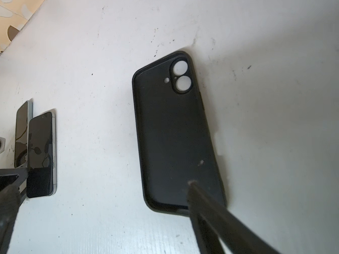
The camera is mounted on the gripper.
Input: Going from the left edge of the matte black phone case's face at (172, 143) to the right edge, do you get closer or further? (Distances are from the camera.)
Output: closer
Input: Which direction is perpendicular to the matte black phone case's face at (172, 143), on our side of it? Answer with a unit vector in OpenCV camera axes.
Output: [-0.40, -0.12, -0.91]
